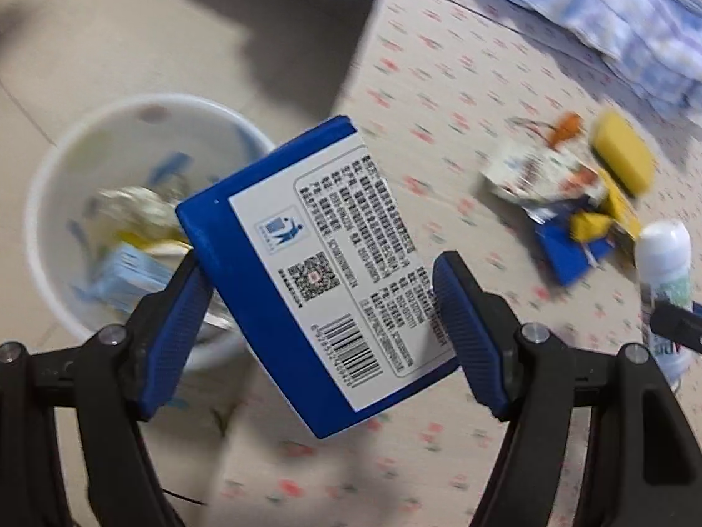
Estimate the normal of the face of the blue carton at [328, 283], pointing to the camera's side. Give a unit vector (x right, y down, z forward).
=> x=0.20, y=0.22, z=-0.96
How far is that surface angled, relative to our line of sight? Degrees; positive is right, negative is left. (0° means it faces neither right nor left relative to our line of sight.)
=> 8
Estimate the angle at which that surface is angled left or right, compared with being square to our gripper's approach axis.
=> right by 7°
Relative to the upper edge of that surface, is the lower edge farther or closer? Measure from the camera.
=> farther
